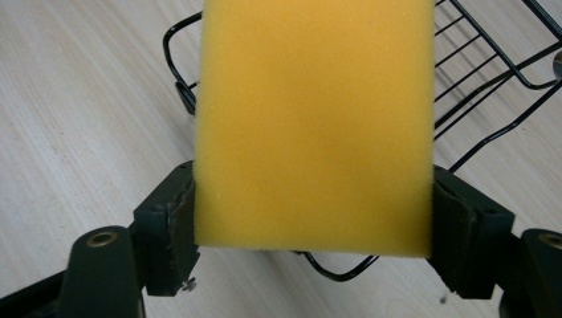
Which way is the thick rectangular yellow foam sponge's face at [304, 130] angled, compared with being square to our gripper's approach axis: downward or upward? upward
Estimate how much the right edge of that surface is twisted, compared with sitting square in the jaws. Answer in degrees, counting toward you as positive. 2
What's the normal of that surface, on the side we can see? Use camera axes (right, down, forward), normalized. x=-0.03, y=0.00, z=-1.00
